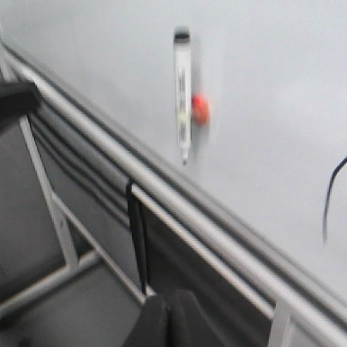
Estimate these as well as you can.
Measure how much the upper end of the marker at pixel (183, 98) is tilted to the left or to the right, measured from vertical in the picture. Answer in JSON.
{"direction": "left", "degrees": 1}
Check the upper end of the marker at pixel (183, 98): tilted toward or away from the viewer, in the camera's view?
Toward.
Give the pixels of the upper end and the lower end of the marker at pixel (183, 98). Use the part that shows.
(182, 28) and (184, 164)
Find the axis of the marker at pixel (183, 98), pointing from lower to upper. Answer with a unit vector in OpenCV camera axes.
x=-0.04, y=-0.68, z=-0.73
